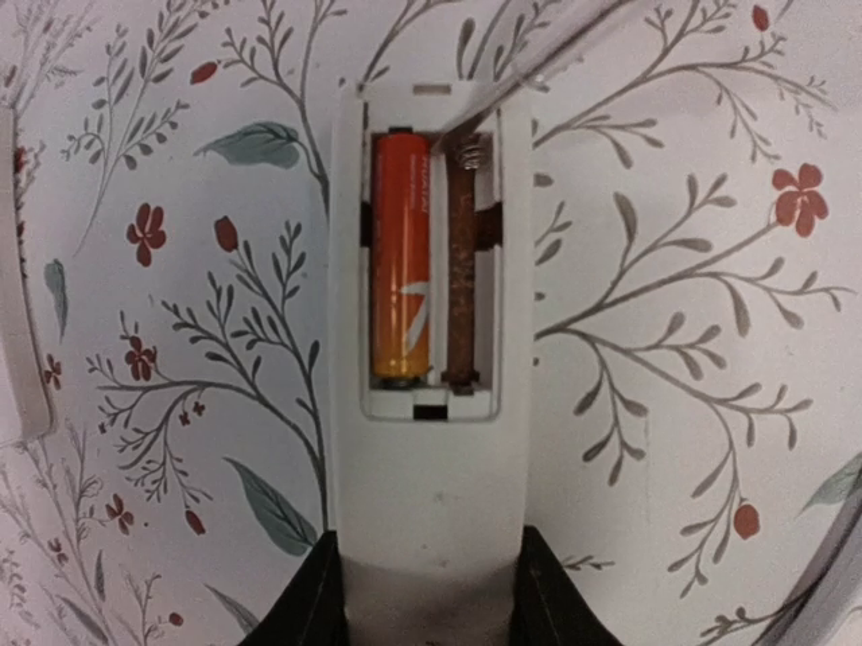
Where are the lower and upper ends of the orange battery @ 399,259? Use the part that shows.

399,387 and 400,132

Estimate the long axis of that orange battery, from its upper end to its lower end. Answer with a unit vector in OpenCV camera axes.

[0.00, 1.00, 0.05]

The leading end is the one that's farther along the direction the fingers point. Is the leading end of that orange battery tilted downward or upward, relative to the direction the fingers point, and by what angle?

Up by 67°

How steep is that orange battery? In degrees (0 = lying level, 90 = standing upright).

1°

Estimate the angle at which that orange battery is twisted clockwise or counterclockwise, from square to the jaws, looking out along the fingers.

0°

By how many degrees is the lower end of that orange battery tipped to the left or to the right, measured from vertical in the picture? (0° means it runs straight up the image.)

0°

